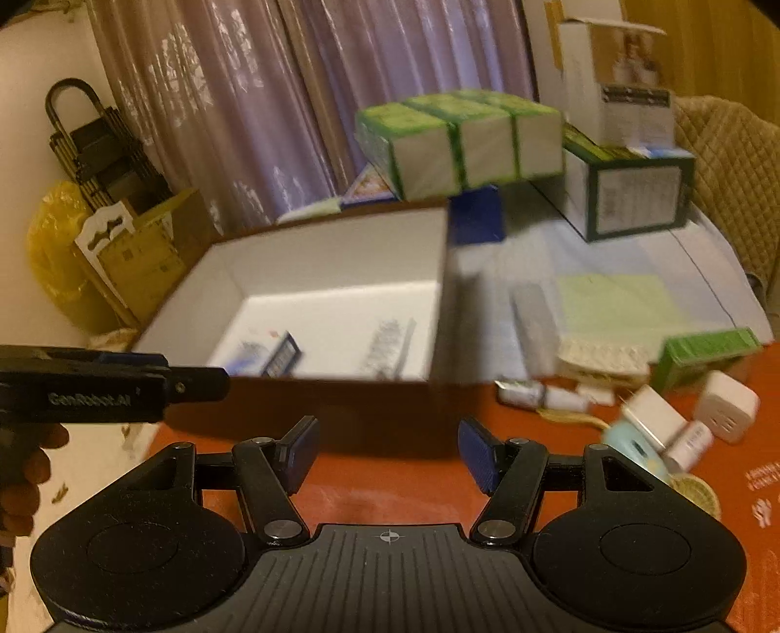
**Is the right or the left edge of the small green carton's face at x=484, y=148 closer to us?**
Left.

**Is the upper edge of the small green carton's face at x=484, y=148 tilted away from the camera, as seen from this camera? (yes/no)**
No.

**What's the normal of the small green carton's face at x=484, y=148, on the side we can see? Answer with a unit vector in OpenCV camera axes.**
[0.22, 0.62, -0.75]

